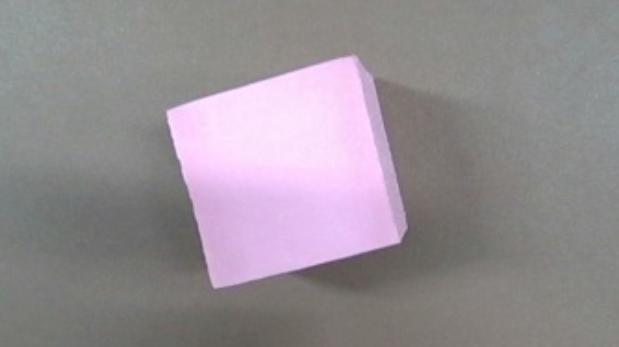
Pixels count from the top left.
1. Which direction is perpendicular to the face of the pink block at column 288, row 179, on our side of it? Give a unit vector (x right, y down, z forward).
(-0.19, 0.02, -0.98)
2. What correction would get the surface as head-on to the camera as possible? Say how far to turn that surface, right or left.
turn it 13° right
